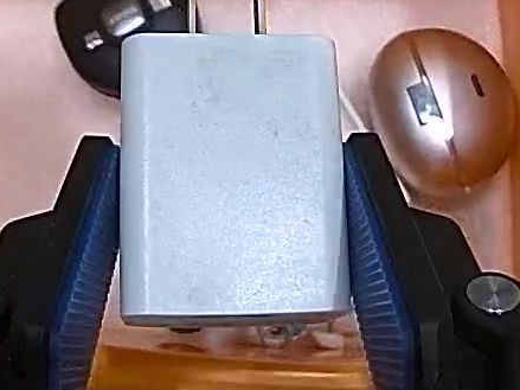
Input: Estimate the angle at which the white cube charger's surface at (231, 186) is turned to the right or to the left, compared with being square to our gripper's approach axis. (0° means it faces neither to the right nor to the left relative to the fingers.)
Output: right by 2 deg
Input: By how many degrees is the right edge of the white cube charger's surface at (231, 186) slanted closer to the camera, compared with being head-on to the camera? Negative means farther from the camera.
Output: -2
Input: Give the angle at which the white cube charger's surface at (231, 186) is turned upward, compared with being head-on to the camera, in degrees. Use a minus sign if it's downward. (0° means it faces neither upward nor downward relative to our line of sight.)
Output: 2
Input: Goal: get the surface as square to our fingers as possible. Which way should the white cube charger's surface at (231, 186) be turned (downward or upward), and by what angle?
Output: turn it down by 34 deg
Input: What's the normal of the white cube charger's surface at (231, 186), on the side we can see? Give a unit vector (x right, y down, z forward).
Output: x=0.07, y=-0.03, z=-1.00
